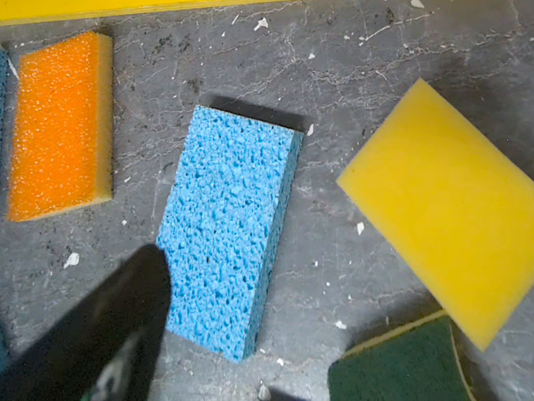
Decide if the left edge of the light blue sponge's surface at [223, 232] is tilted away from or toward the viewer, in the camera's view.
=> Away.
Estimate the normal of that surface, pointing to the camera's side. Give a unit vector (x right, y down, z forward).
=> (-0.47, 0.04, -0.88)
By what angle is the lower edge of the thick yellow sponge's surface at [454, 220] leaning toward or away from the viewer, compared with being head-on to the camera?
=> 6° away.
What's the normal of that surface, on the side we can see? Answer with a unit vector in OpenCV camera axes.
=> (-0.46, 0.05, -0.89)
